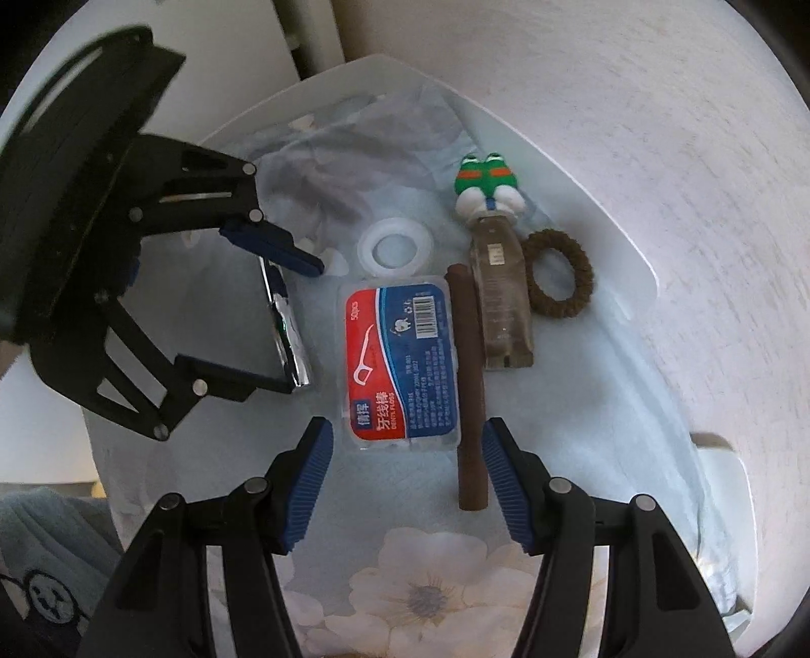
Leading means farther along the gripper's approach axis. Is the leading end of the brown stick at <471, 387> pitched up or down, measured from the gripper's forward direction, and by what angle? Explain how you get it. Ends: upper <464, 263>; lower <470, 511>
Axis, lower to upper (right, down, forward): x=-0.01, y=-0.98, z=0.20
Fingers: x=-0.01, y=-0.22, z=0.98
Result: up by 66°
